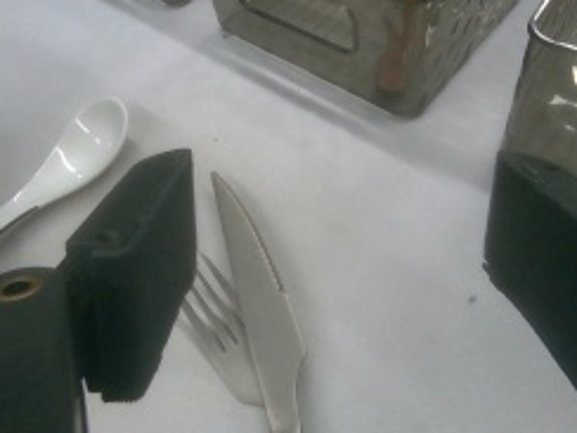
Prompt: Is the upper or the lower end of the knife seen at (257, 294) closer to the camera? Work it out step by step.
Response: Ends: upper (222, 171); lower (297, 432)
Axis, lower to upper (right, down, forward): x=-0.30, y=-0.82, z=0.49
Result: lower

